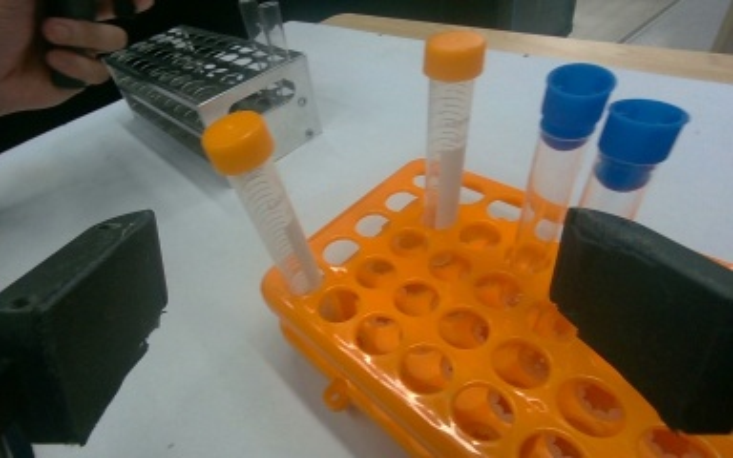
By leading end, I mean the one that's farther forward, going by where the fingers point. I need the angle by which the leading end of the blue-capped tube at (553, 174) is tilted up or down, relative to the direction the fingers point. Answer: Down by 55 degrees.
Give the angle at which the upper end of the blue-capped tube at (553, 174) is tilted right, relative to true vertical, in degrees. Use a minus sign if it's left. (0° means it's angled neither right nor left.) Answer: 3
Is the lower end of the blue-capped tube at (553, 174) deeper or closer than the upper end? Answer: Deeper.
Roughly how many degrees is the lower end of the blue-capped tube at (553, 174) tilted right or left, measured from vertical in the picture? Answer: Left by 17 degrees.
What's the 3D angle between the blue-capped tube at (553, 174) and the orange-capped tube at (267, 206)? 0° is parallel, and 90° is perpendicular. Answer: 5 degrees.
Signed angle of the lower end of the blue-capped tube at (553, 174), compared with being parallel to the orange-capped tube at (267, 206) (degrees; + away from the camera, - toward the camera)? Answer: 4
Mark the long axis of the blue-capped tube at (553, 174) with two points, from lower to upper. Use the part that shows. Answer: (524, 273) and (586, 63)
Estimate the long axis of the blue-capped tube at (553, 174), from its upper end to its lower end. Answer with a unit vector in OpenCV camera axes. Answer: [0.15, 0.58, 0.80]
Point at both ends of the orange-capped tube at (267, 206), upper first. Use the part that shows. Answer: (225, 116) and (308, 292)
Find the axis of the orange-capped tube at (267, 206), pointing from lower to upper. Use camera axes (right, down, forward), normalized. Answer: [-0.15, -0.65, -0.74]
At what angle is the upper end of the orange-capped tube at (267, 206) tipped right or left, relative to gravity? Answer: Left by 3 degrees.
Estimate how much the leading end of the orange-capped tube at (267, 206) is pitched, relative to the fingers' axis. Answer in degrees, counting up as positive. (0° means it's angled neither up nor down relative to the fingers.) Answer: -60
